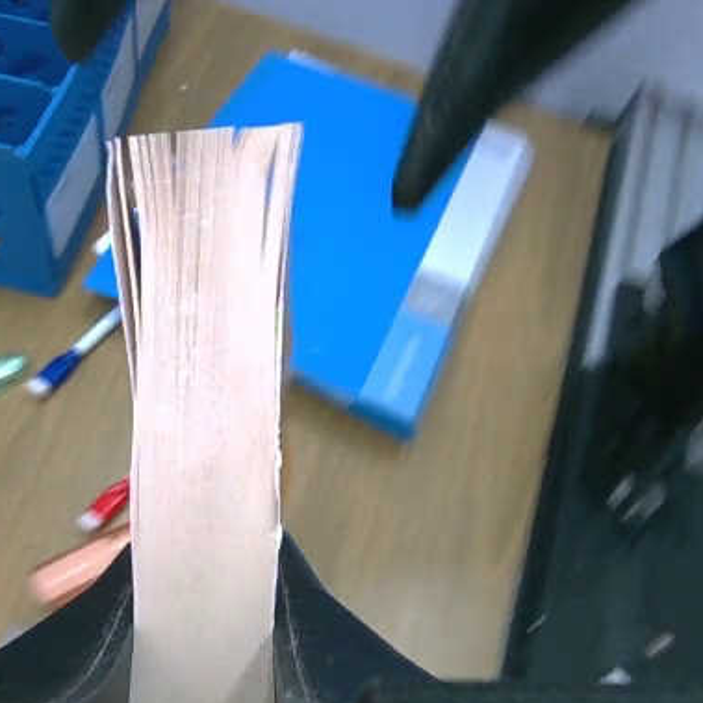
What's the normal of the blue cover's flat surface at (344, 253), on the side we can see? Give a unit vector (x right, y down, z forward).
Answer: [0.22, -0.58, -0.79]
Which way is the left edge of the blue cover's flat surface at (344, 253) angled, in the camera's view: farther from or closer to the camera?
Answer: Closer.
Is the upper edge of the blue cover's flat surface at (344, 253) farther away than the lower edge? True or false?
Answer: True.
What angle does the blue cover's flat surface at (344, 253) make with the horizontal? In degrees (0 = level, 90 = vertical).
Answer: 2 deg.
